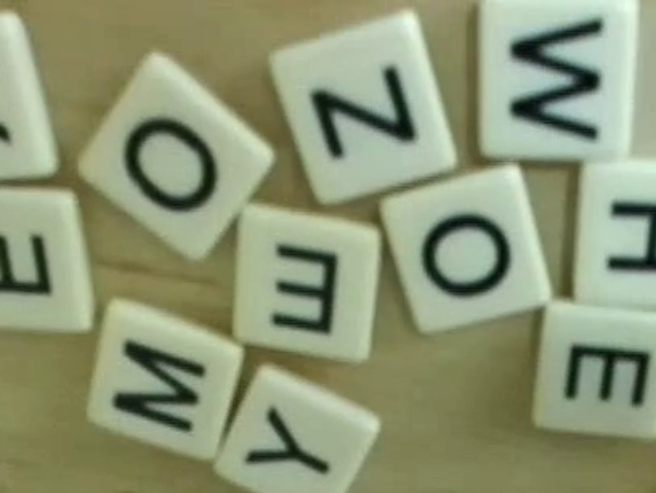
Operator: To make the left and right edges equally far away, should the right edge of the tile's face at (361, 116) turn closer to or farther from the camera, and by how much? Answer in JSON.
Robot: {"turn": "farther", "degrees": 7}
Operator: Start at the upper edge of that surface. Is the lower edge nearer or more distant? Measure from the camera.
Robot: more distant
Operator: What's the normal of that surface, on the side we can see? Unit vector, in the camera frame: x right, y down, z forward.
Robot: x=-0.15, y=0.25, z=-0.96
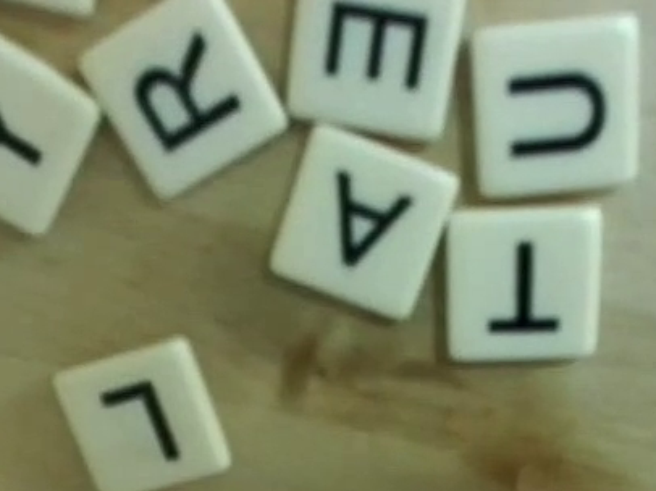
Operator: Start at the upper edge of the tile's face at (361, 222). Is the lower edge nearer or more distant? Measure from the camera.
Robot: more distant
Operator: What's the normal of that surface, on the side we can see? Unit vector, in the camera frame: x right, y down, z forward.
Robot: x=-0.13, y=0.17, z=-0.98
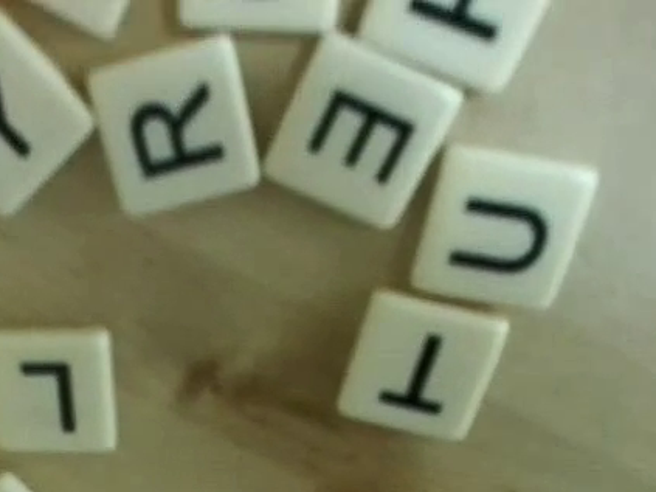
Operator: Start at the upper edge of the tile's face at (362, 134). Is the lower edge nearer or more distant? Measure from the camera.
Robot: more distant
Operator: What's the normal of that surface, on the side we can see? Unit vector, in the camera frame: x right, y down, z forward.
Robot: x=0.02, y=0.31, z=-0.95
